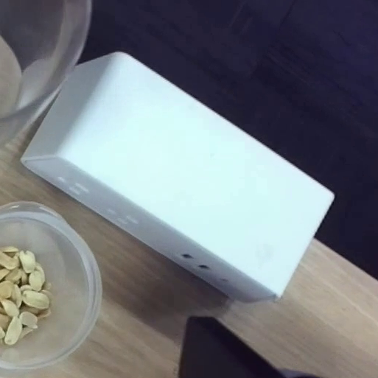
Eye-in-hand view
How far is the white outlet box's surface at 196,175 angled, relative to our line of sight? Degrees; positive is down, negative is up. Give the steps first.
Normal (right, down, forward): (0.54, -0.13, -0.83)
Result: -10
